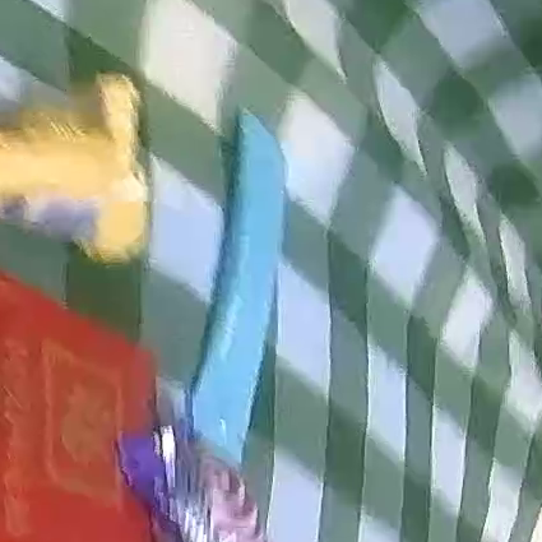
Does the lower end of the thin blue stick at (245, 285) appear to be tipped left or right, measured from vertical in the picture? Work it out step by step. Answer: Ends: lower (213, 452); upper (262, 117)
Result: Left
